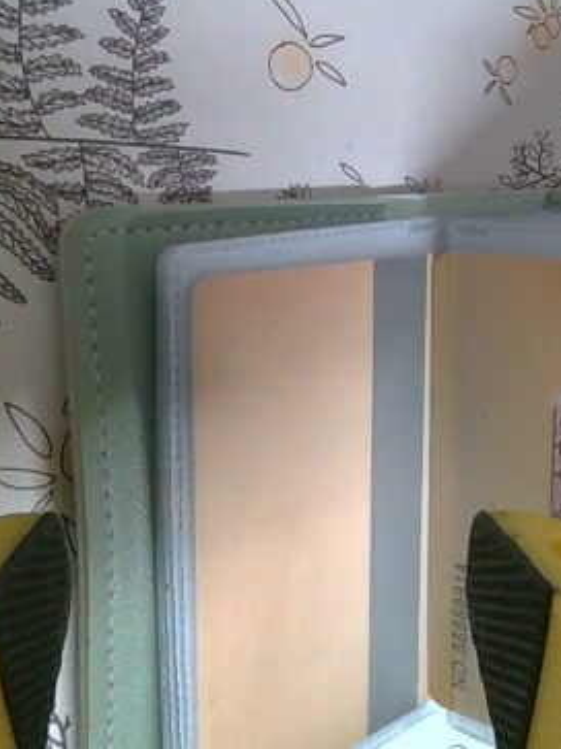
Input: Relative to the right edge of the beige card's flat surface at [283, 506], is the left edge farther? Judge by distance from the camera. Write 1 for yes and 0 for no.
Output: 0
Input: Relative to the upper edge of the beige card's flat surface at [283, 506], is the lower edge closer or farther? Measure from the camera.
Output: Farther
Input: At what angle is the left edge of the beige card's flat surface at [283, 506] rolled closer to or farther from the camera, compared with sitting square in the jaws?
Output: Closer to the camera by 33°
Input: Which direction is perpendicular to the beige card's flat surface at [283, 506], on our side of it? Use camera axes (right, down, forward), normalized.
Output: x=0.56, y=0.18, z=-0.81
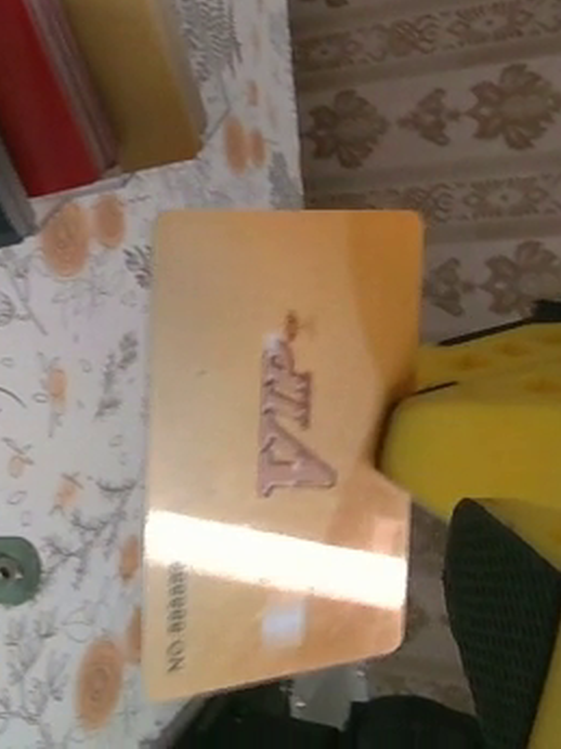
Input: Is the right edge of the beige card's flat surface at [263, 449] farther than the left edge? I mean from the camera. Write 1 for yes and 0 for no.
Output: 1
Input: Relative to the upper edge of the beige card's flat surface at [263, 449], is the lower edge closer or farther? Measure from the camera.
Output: Farther
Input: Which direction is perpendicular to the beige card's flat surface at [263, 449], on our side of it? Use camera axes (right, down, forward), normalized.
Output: x=0.52, y=0.23, z=-0.82
